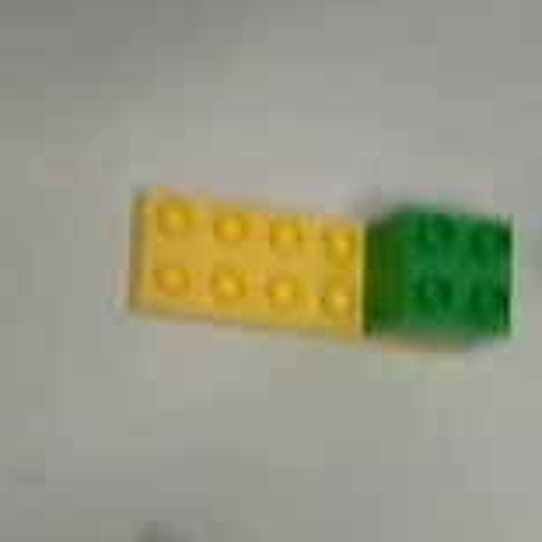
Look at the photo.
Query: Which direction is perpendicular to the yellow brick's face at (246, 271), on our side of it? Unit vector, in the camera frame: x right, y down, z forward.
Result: [0.43, -0.23, -0.87]
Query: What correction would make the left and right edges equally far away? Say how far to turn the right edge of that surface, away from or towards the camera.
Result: turn it towards the camera by 25°
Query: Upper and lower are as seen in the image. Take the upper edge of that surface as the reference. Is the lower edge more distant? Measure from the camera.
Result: nope
